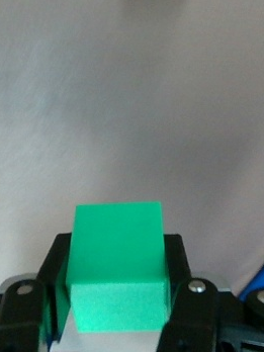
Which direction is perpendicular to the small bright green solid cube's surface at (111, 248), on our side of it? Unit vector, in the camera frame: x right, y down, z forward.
(-0.02, -0.75, -0.66)

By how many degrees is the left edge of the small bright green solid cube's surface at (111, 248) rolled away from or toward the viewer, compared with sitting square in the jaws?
0 deg

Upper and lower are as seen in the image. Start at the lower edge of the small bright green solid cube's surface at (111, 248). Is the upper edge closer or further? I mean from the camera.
Further

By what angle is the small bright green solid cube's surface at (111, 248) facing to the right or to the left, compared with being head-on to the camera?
To the left by 4 deg

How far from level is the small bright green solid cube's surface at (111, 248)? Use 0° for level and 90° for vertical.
86 deg

